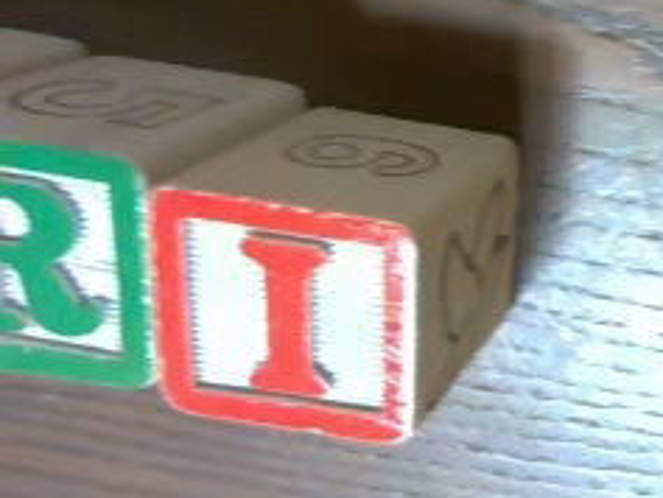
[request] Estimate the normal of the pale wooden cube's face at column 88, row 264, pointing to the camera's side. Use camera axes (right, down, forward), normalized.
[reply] [-0.49, 0.39, -0.78]
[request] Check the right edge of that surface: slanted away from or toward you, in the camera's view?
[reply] Toward me
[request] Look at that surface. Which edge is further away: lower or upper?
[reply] The lower edge
